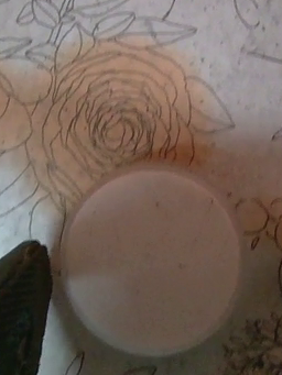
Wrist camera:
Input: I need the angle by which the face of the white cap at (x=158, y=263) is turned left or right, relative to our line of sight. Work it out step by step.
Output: Normal (right, down, forward): [-0.10, 0.07, -0.99]
Result: Left by 4°.
